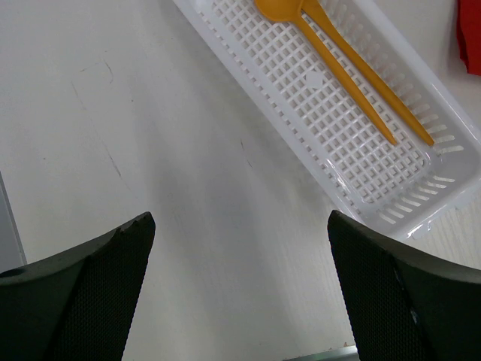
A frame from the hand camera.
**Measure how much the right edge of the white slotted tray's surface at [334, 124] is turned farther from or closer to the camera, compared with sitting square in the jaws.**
8 degrees closer

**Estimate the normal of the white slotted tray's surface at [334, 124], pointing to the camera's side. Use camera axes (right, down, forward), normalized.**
[-0.16, 0.01, -0.99]

